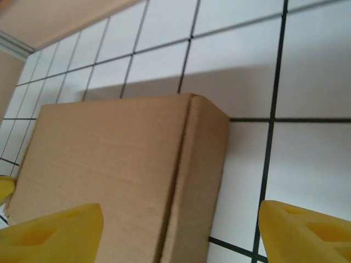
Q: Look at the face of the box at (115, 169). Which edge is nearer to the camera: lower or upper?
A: lower
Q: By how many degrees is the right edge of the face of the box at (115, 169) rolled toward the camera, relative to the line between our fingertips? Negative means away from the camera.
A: 35
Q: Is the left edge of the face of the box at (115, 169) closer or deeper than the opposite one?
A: deeper
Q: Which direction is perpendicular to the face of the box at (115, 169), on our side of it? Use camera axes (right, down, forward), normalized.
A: x=-0.59, y=-0.29, z=-0.76
